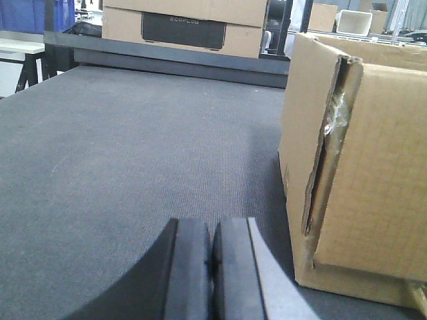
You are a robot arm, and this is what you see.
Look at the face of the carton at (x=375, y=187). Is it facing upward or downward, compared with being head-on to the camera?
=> down
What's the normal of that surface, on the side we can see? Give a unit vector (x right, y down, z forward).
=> x=-0.13, y=0.37, z=-0.92
